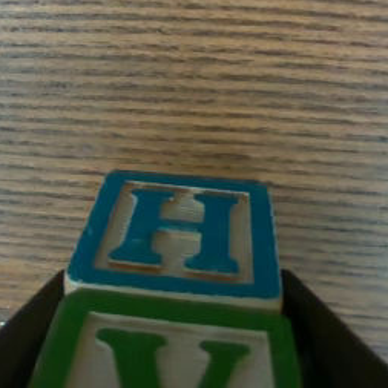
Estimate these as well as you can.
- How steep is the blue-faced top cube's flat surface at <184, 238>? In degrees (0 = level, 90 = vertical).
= 89°
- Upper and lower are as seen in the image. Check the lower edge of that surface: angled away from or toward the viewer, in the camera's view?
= Toward
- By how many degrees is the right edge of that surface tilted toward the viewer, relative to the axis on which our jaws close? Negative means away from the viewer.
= -1
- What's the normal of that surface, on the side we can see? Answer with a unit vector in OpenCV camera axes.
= (0.05, -0.83, -0.56)
